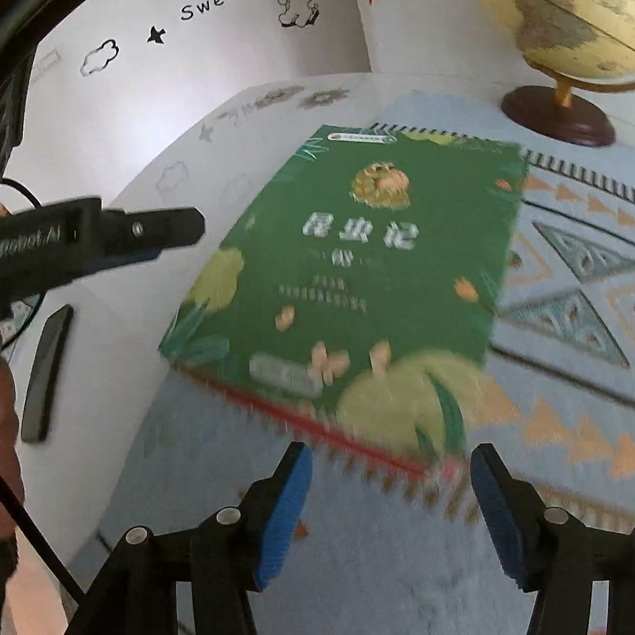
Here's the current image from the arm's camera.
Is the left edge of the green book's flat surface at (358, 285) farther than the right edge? Yes
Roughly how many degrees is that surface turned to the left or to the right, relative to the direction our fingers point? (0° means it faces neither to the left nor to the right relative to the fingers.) 9° left
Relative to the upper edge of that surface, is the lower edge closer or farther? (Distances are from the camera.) Closer
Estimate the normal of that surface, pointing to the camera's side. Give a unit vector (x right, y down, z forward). x=-0.30, y=-0.50, z=-0.81
